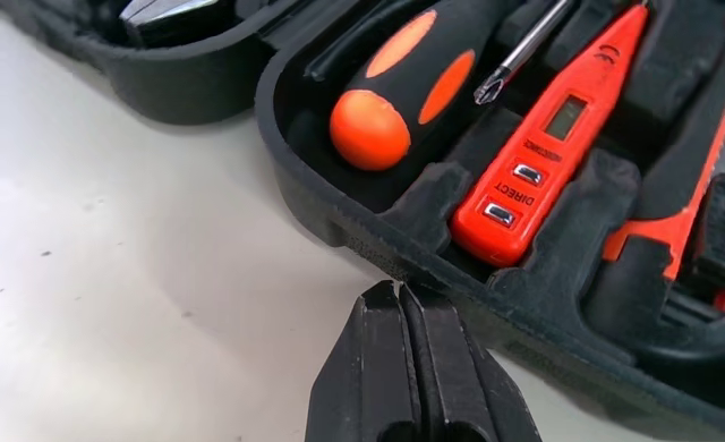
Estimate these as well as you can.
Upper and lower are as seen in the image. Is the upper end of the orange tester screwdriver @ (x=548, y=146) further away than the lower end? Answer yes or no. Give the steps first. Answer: Ends: upper (x=642, y=6); lower (x=475, y=256)
Axis, lower to upper (right, down, forward): (0.57, -0.69, 0.45)
Result: yes
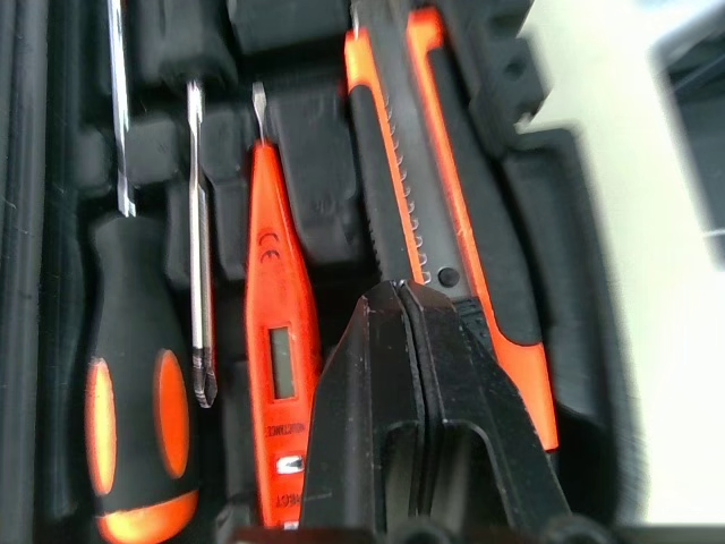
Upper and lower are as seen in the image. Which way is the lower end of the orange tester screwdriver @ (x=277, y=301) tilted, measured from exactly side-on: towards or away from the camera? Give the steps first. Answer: Ends: lower (x=292, y=528); upper (x=265, y=83)
Axis, upper to lower (right, down, forward): (0.10, 0.96, -0.24)
Result: towards
